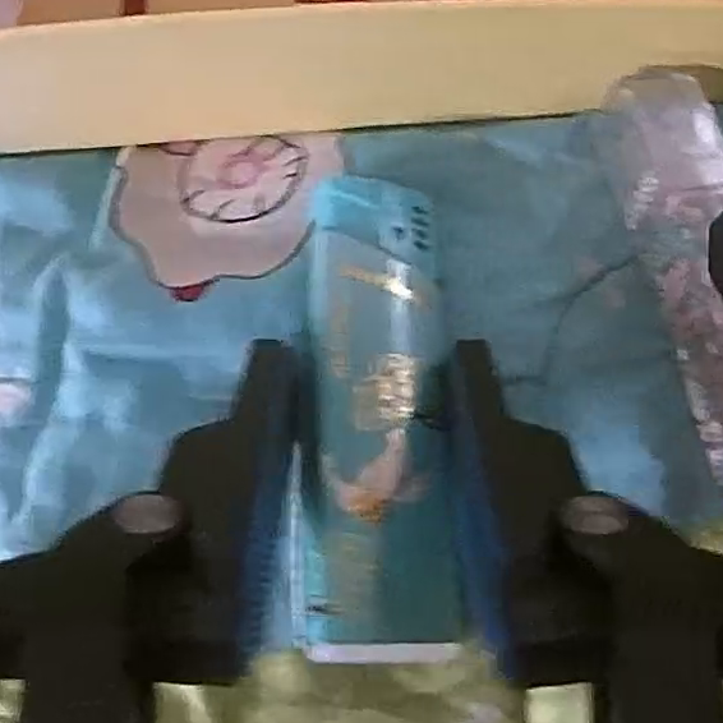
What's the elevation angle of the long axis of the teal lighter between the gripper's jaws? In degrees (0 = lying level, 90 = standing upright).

6°

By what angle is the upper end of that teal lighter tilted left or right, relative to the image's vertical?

1° left

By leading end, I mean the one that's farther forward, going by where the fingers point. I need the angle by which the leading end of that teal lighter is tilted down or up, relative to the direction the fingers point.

41° up

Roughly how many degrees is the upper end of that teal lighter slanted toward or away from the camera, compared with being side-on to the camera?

16° away

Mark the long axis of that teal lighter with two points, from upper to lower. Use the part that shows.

<372, 175> and <378, 662>

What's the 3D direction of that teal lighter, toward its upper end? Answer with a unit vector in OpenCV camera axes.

[0.00, -0.94, 0.33]

